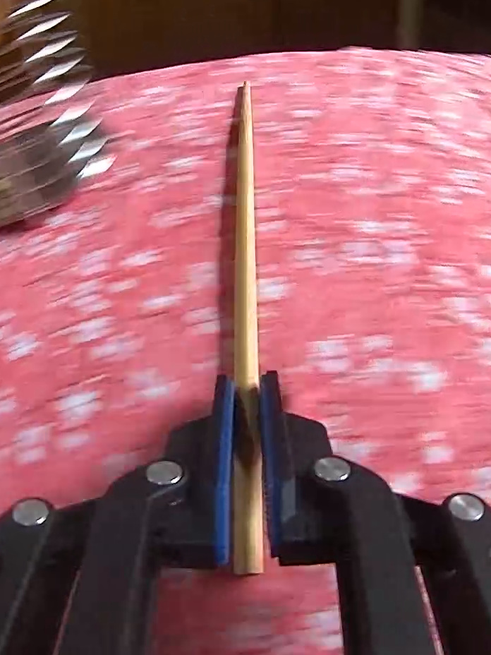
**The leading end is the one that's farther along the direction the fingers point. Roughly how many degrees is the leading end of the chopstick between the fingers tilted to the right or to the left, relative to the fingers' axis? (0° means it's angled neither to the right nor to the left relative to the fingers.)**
to the left by 1°

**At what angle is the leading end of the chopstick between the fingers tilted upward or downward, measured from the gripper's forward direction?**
upward by 37°

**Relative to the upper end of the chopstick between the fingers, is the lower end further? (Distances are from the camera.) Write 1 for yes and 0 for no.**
0

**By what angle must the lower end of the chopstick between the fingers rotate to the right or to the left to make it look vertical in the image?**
turn it to the left by 1°

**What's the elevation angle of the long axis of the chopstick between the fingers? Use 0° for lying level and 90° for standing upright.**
1°

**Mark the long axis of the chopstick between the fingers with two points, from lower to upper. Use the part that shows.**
(249, 574) and (244, 82)

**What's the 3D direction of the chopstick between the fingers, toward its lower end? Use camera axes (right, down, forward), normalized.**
(0.01, 0.84, -0.54)

